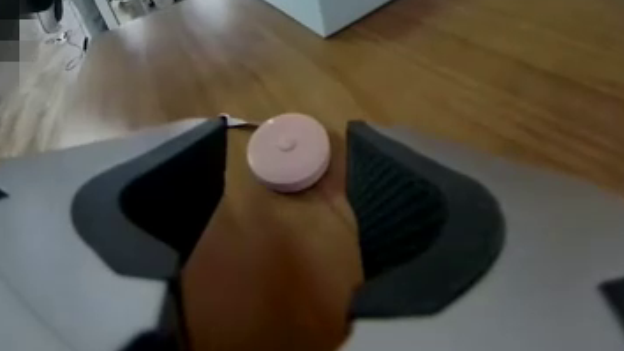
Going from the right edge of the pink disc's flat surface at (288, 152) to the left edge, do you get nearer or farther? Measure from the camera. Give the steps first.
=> Normal (right, down, forward): [-0.14, -0.44, -0.89]
Result: Farther.
